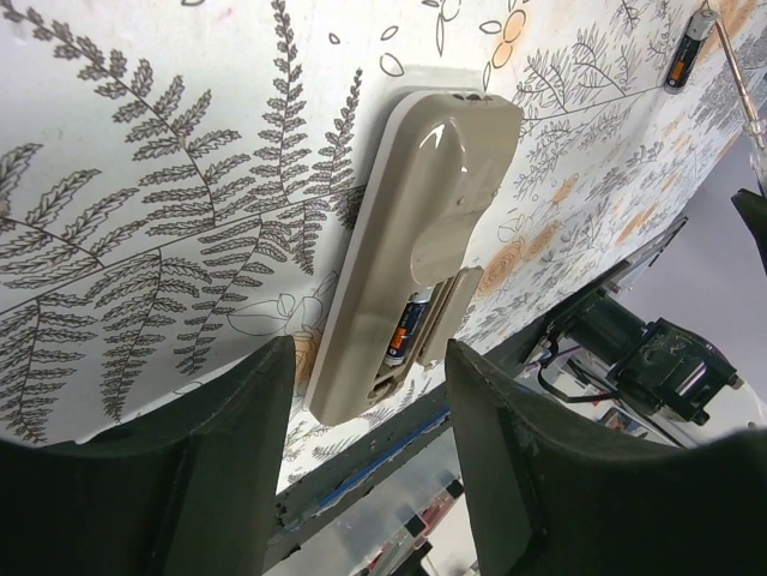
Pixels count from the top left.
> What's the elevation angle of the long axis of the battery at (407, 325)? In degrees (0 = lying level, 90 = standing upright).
2 degrees
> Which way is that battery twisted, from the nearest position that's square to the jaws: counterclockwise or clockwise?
clockwise
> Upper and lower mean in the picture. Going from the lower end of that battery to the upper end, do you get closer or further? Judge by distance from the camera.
closer
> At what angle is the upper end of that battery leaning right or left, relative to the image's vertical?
right by 24 degrees
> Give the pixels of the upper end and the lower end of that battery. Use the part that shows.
(426, 284) and (389, 366)
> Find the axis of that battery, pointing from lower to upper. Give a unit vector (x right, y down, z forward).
(0.31, -0.79, -0.52)
